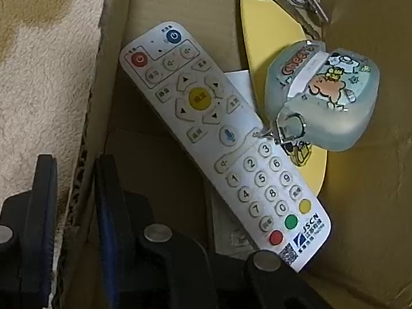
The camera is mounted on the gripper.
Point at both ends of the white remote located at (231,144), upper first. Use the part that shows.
(141,32) and (312,259)

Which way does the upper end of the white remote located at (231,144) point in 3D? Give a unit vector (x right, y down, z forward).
(-0.61, -0.79, -0.07)

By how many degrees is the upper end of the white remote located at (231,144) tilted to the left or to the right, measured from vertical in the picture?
37 degrees left

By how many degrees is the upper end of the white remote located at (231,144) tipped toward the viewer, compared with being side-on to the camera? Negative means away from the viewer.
6

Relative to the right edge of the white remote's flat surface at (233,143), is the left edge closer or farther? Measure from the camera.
closer

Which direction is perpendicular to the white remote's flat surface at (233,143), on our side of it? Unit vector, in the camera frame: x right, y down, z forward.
(0.29, -0.15, -0.94)

